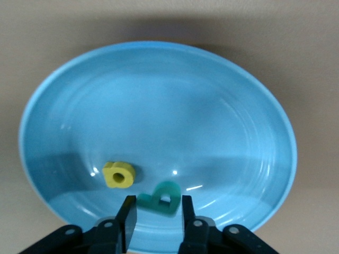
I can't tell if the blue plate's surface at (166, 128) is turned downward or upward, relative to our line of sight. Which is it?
Down.
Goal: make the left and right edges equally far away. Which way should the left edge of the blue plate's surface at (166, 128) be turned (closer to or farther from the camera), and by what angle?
Turn it 5° closer to the camera.
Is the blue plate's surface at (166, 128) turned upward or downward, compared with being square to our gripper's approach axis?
Down.
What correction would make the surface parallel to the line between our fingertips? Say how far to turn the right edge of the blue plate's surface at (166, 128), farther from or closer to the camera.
Turn it 3° farther from the camera.
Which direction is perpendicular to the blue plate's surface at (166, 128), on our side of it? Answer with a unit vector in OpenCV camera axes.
x=-0.06, y=0.49, z=-0.87
